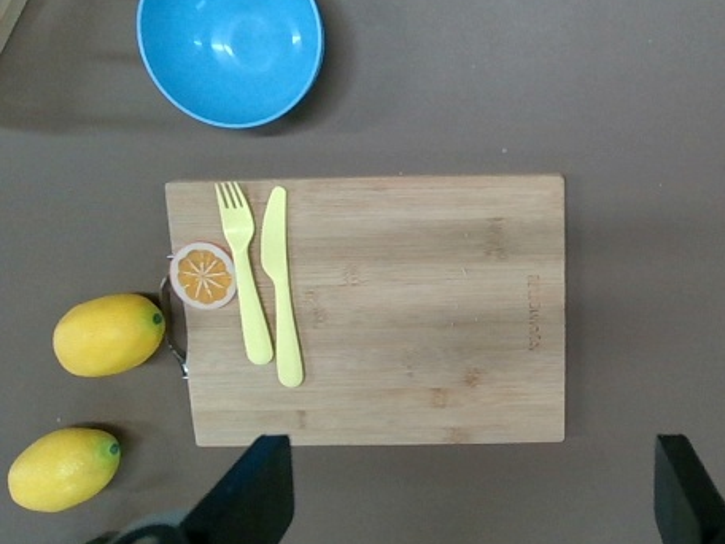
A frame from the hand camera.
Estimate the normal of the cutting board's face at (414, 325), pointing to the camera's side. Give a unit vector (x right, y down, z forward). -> x=-0.23, y=0.26, z=-0.94
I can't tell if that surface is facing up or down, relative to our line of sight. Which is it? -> Down.
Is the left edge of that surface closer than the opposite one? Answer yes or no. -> No.
